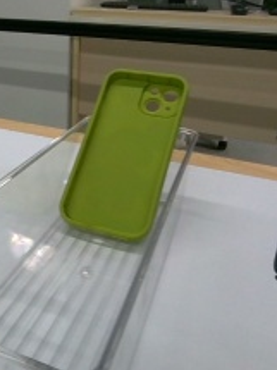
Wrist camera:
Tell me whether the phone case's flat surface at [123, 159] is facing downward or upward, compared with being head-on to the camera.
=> up
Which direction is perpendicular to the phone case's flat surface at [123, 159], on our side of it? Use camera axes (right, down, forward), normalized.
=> [-0.05, -0.38, -0.92]
